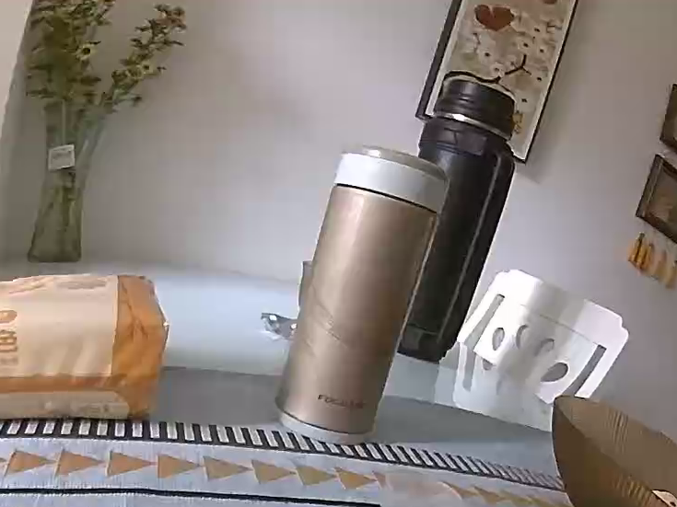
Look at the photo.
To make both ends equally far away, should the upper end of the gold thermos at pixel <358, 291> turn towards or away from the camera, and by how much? turn it 6 deg away from the camera
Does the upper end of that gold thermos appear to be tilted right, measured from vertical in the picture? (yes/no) yes
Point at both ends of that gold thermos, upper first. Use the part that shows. <396, 150> and <320, 435>
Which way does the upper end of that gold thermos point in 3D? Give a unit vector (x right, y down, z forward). (0.24, -0.97, -0.03)
